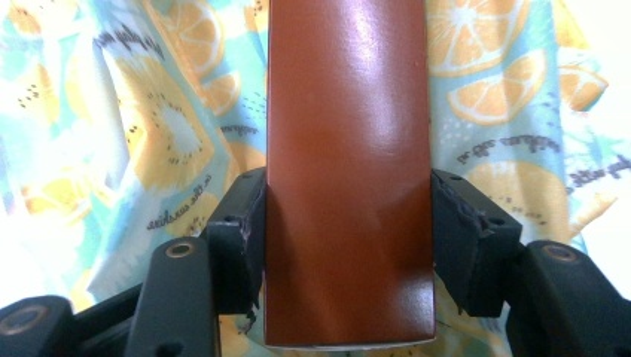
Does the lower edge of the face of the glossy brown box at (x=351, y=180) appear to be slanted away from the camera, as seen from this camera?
No

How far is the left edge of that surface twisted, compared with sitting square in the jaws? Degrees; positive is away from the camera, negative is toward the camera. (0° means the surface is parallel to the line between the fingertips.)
-1

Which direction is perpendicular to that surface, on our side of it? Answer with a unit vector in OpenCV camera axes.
(0.03, -0.15, -0.99)

